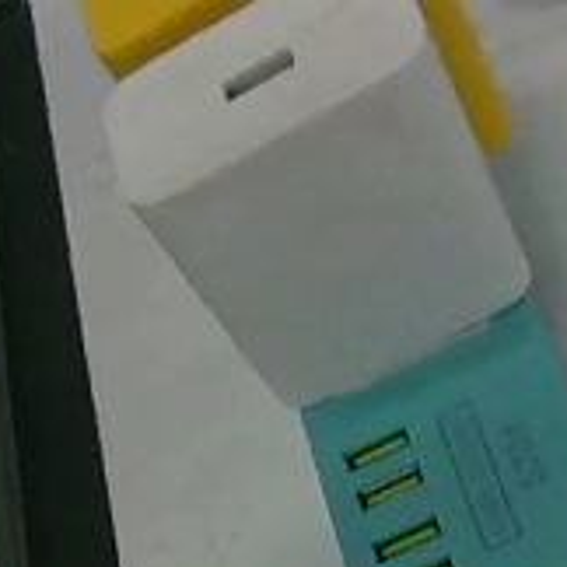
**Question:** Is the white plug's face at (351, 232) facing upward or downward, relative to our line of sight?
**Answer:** downward

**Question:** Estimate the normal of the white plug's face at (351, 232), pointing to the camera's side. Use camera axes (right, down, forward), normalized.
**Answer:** (0.17, 0.63, -0.76)

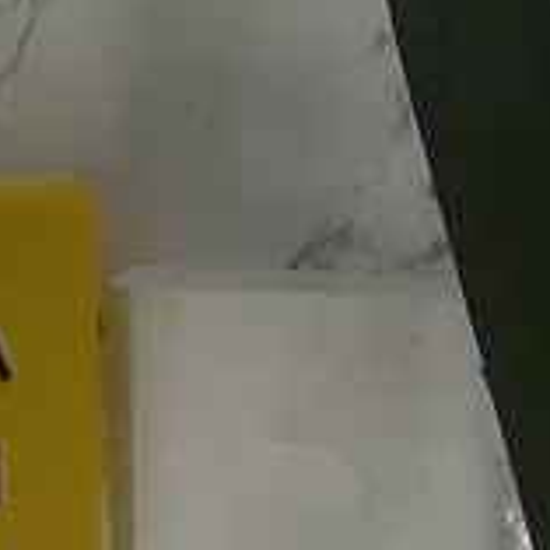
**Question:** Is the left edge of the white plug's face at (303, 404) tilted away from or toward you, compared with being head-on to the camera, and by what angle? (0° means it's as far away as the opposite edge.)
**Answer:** away from me by 5 deg

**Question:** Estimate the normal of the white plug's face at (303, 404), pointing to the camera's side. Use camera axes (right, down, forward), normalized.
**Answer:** (-0.11, 0.08, -0.99)

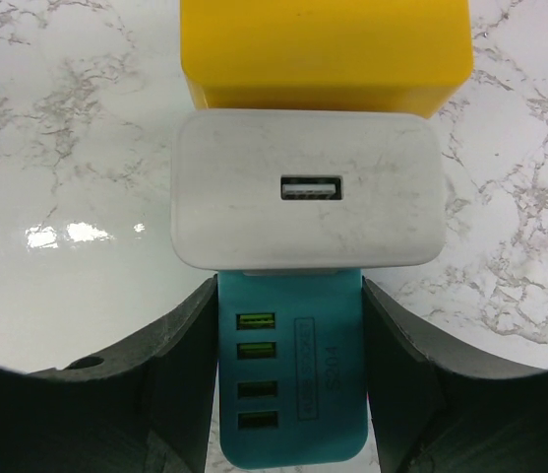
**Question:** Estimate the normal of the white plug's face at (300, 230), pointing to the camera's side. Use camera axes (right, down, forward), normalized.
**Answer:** (0.04, -0.09, -0.99)

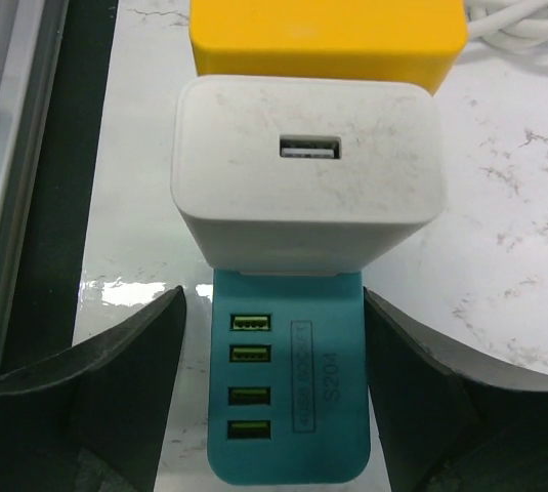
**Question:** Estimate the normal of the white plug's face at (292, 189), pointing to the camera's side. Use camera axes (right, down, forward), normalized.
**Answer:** (0.05, -0.22, -0.97)

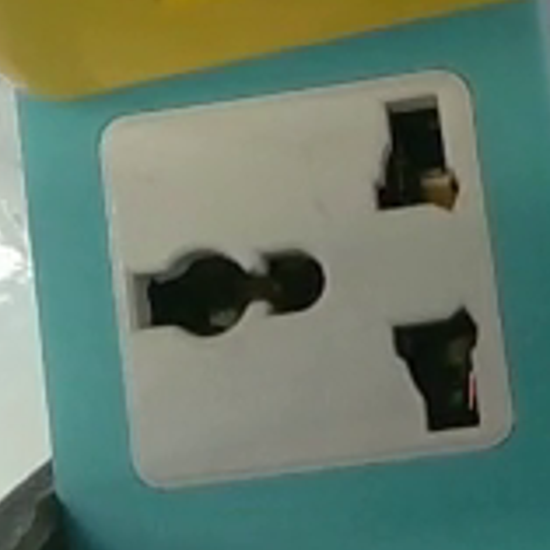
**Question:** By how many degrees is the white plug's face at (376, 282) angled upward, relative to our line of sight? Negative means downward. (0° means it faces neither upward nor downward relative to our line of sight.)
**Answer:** 4

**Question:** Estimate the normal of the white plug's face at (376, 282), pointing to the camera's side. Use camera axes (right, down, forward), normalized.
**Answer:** (-0.15, -0.08, -0.99)

